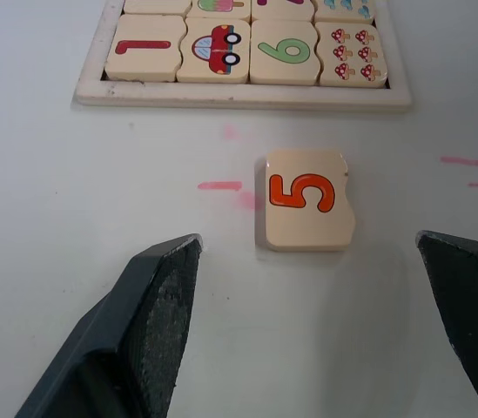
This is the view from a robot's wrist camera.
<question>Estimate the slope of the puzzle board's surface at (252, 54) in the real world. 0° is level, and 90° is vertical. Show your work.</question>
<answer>Normal (right, down, forward): x=-0.01, y=-0.41, z=-0.91
Up: x=-0.02, y=-0.44, z=-0.90
Result: 2°</answer>
